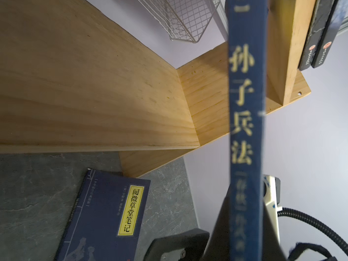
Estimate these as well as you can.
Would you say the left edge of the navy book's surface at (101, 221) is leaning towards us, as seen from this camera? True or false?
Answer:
True.
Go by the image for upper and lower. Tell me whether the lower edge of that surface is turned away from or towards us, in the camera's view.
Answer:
Towards.
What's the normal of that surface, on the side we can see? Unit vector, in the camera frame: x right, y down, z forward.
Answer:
[0.73, -0.42, -0.54]
